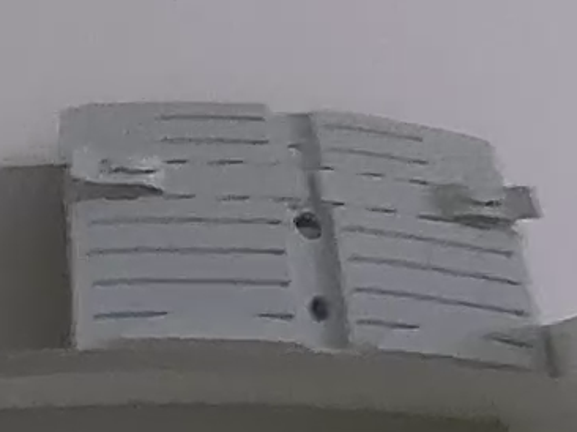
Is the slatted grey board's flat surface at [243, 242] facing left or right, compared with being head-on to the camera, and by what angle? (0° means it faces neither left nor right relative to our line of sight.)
right by 12°
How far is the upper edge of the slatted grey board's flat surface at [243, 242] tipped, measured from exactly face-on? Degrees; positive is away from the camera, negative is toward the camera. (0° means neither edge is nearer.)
35
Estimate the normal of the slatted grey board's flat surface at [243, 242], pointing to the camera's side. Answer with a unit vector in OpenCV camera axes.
(0.21, -0.58, -0.78)
